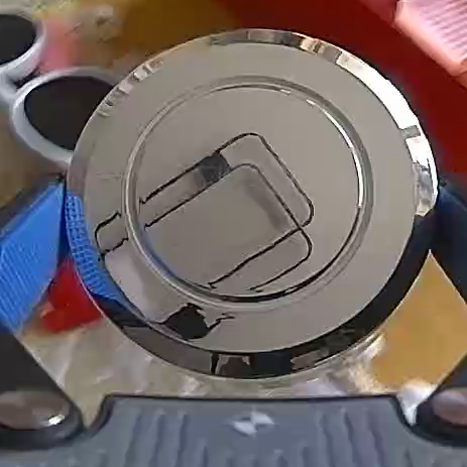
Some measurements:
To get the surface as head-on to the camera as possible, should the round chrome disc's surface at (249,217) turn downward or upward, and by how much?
turn it 10° downward

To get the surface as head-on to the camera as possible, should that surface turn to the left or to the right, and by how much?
turn it 7° to the right

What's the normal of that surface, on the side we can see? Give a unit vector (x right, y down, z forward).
[-0.14, -0.15, -0.98]

